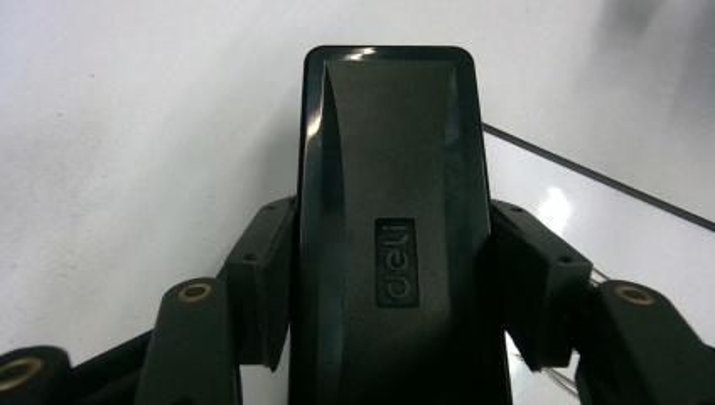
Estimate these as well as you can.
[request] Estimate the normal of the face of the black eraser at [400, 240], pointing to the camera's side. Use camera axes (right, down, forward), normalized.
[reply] [0.01, -0.31, -0.95]
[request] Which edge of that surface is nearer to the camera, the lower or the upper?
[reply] lower
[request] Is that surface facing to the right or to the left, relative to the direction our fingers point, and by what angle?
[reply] right by 1 degree
